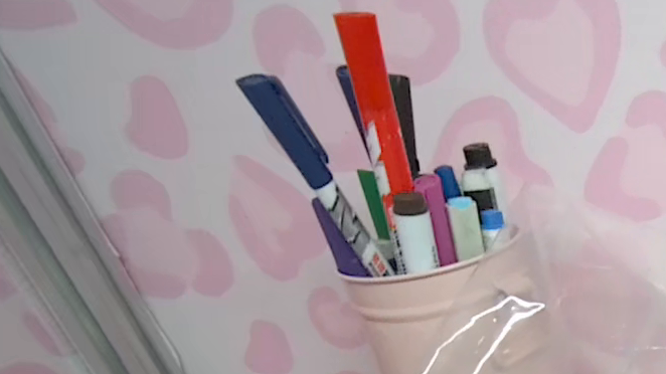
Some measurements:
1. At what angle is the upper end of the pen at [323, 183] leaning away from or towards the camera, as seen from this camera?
towards by 16°
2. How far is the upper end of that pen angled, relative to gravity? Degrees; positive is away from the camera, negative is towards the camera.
-9
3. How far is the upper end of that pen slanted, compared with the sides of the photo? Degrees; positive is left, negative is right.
32
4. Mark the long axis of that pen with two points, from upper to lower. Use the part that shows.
[252, 71] and [383, 279]
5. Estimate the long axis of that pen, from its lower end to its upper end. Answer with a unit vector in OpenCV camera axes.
[-0.48, -0.83, -0.28]
